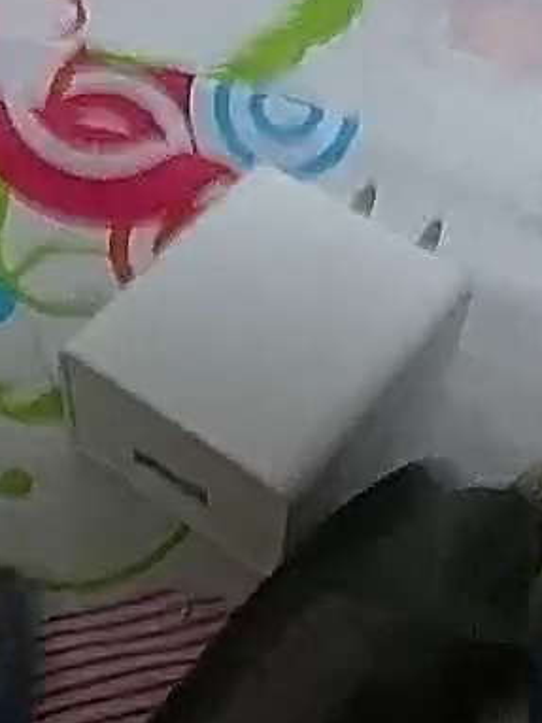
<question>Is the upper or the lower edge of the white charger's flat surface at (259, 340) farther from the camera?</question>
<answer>upper</answer>
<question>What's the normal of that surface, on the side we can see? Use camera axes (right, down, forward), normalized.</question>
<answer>x=0.08, y=-0.56, z=-0.82</answer>
